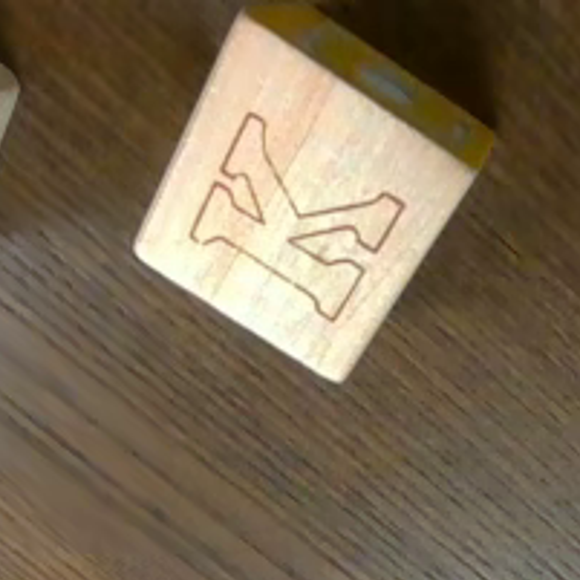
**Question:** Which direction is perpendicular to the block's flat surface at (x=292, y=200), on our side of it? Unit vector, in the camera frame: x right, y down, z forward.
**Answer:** x=-0.26, y=0.24, z=-0.93

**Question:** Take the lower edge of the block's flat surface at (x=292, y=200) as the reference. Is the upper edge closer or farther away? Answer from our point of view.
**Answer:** closer

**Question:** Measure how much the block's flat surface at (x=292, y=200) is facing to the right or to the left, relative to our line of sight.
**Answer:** left by 15°

